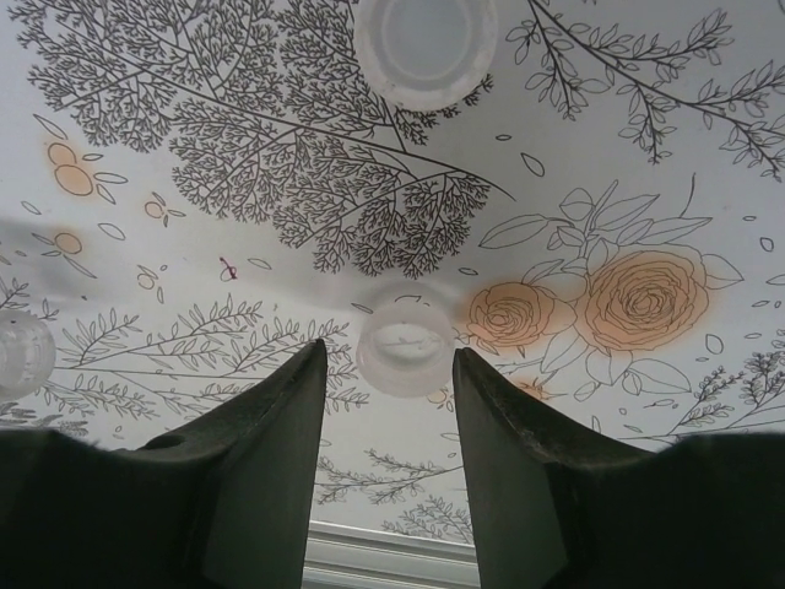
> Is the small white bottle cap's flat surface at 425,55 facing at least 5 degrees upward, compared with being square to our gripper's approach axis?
yes
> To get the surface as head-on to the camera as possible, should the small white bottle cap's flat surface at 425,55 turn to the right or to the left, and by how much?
turn it 2 degrees to the right
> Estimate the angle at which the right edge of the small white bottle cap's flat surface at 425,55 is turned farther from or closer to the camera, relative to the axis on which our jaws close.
5 degrees closer to the camera
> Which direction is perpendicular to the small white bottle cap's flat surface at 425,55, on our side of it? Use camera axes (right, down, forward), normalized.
[-0.09, 0.55, -0.83]
